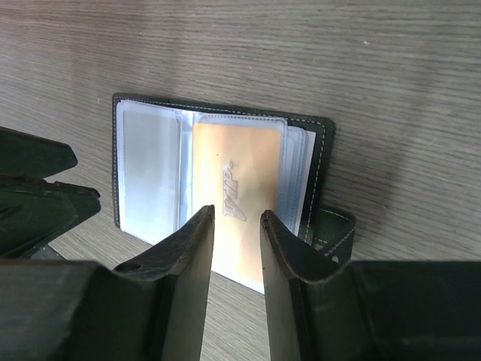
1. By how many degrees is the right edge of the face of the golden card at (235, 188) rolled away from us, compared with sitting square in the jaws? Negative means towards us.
-29
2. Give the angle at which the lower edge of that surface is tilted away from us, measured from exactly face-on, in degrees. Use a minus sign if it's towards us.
15
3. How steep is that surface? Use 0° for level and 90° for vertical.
4 degrees
